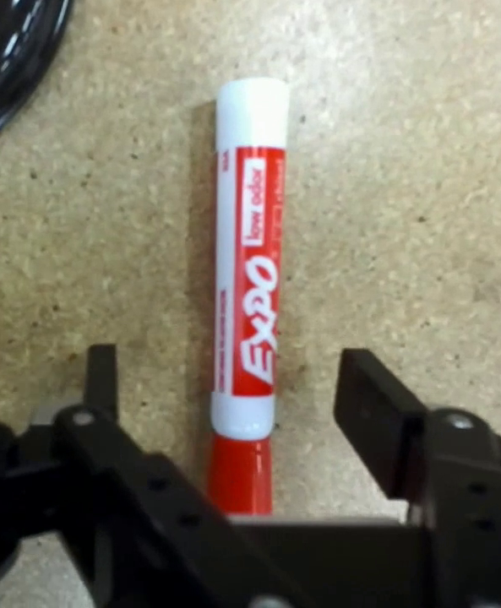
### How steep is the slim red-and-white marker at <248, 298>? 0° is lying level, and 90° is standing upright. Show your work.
Ends: upper <257, 78>; lower <238, 514>
Axis, lower to upper (right, down, forward): [0.04, -0.99, -0.13]
Up: [0.32, 0.08, -0.94]
Result: 3°

